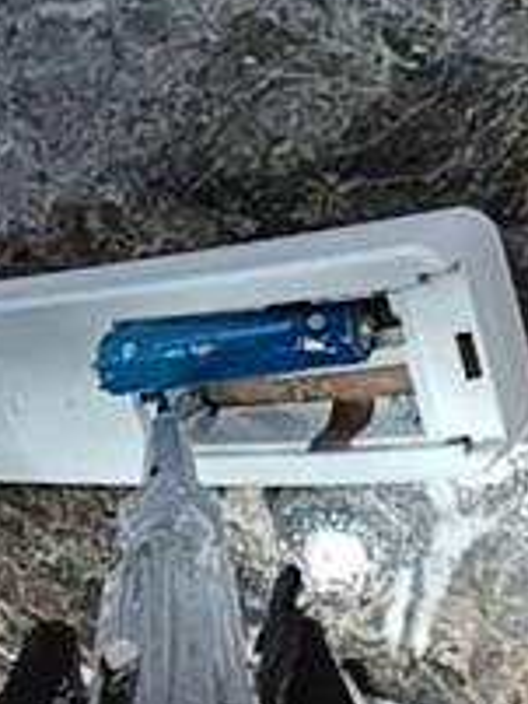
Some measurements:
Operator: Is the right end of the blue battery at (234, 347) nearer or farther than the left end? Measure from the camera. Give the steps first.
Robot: Ends: right (373, 330); left (95, 361)
Axis, left to right (right, down, forward): x=0.90, y=-0.10, z=-0.43
Result: nearer
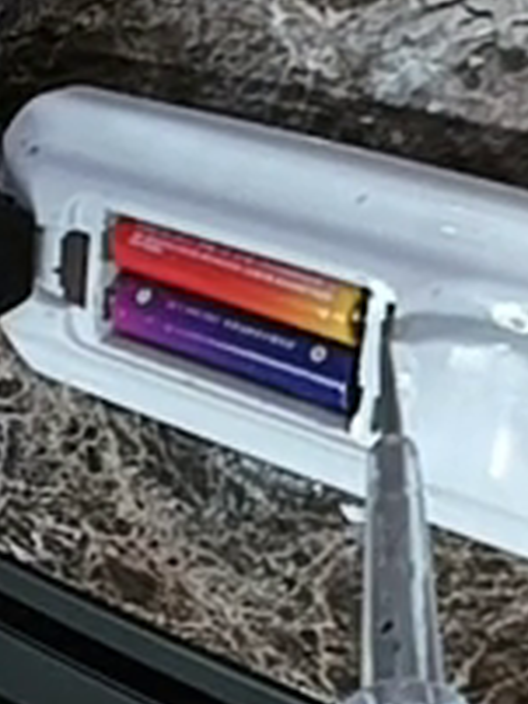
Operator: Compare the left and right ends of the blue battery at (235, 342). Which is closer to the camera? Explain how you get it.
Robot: Ends: left (108, 298); right (361, 386)
Axis, right to left (right, down, forward): x=-0.85, y=-0.30, z=0.44
Result: right
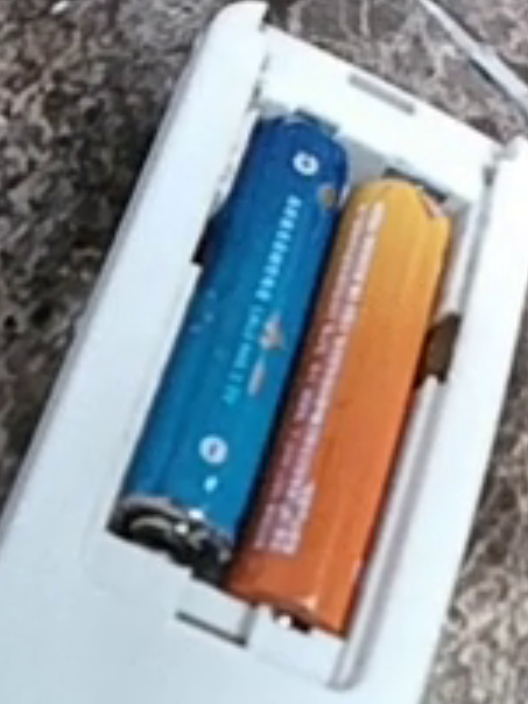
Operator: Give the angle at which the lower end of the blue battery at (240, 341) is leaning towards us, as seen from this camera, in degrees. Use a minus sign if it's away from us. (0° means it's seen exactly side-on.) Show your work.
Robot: Ends: lower (164, 560); upper (311, 121)
Axis, upper to lower (right, down, forward): x=-0.28, y=0.81, z=-0.51
Result: 32
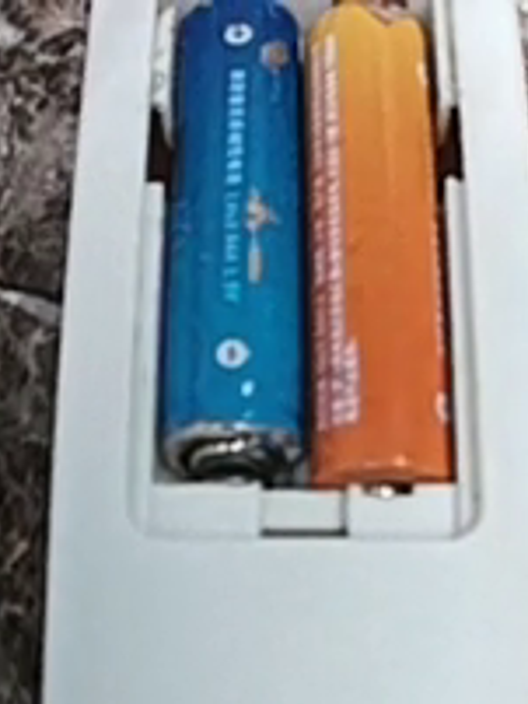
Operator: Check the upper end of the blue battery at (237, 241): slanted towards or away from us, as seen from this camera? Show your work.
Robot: Ends: upper (242, 1); lower (233, 480)
Axis, lower to upper (right, down, forward): x=0.01, y=-0.88, z=0.48
Result: away
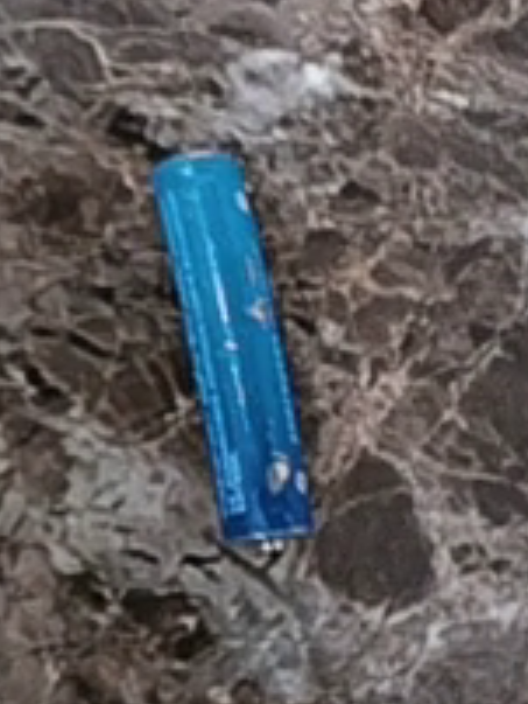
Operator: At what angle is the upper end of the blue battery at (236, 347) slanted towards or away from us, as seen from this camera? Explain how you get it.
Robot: Ends: upper (191, 153); lower (271, 544)
Axis, lower to upper (right, down, forward): x=-0.19, y=-0.97, z=0.17
Result: 10 deg away
